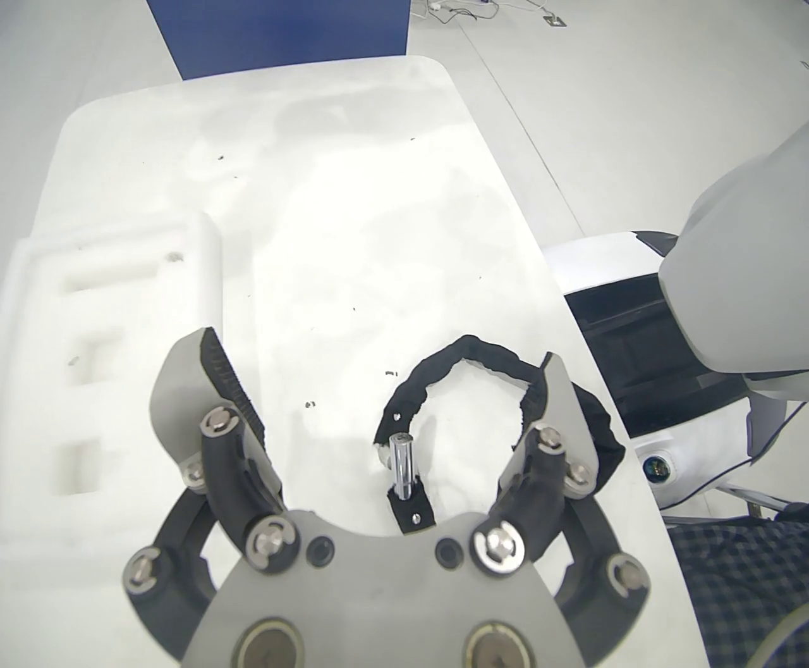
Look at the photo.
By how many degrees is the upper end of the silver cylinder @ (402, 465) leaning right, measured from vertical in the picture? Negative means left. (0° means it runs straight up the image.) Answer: -5
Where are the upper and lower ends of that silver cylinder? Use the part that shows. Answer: (399, 432) and (405, 500)
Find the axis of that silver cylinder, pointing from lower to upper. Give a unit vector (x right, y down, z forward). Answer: (-0.08, -1.00, -0.04)
